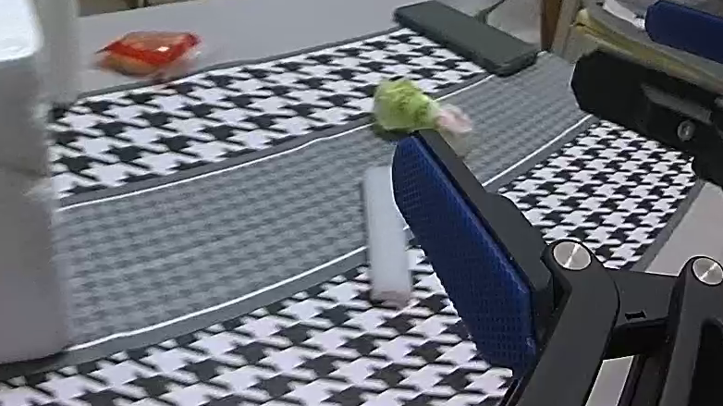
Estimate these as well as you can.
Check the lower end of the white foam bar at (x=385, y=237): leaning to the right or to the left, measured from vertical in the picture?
To the right

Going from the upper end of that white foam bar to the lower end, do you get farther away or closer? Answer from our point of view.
Closer

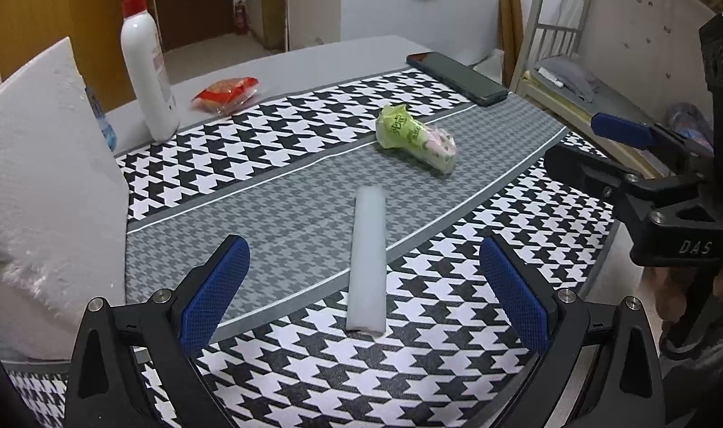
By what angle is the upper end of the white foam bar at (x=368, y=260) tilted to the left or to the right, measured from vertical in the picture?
To the right by 2 degrees

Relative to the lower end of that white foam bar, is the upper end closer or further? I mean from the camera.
Further

